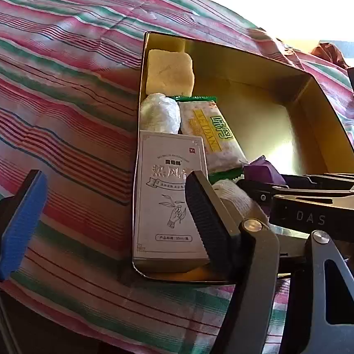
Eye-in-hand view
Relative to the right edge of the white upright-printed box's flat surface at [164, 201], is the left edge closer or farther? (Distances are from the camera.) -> closer
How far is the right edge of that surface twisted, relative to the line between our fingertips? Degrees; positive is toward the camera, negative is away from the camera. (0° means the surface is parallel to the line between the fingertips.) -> -4
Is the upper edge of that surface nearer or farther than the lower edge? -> farther
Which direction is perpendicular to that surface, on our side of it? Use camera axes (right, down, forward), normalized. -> [0.27, -0.49, -0.83]
